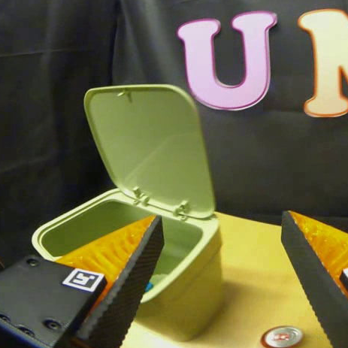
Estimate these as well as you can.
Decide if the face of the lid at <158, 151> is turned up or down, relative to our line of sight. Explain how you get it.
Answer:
Normal (right, down, forward): [-0.58, 0.56, -0.59]
Result: down
